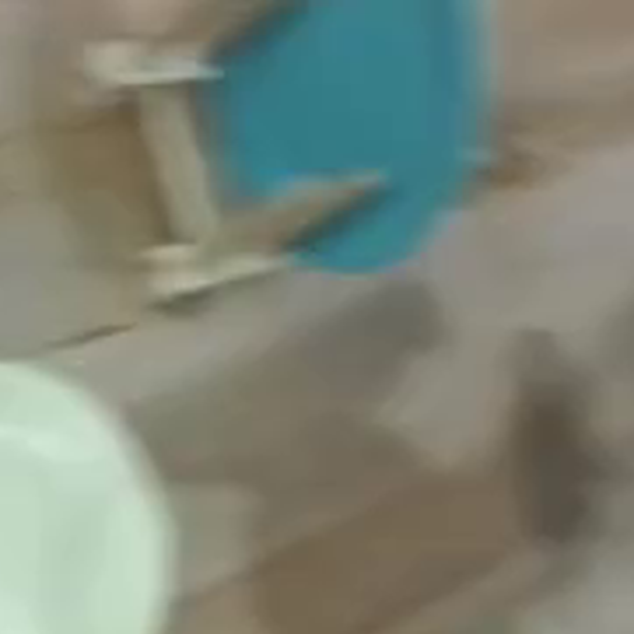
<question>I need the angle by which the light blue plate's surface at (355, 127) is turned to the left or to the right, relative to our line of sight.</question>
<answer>to the left by 47°</answer>
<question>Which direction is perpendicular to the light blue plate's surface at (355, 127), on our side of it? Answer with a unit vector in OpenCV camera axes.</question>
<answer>(-0.74, 0.16, -0.65)</answer>
